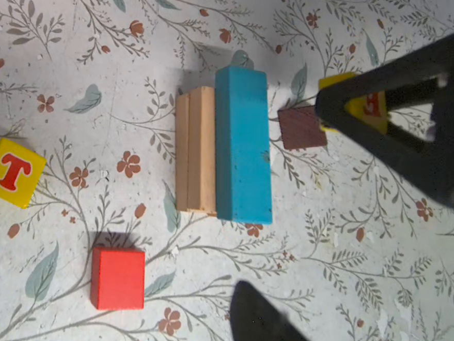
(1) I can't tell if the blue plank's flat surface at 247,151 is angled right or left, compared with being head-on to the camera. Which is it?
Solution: right
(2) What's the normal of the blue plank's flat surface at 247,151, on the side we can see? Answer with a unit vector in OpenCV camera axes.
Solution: x=0.61, y=-0.06, z=-0.79
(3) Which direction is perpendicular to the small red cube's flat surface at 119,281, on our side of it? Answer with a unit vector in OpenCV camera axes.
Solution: x=0.61, y=-0.06, z=-0.79
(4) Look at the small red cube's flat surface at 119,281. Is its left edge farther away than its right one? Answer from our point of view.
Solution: no
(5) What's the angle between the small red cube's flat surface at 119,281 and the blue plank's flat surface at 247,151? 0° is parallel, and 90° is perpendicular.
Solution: 0°
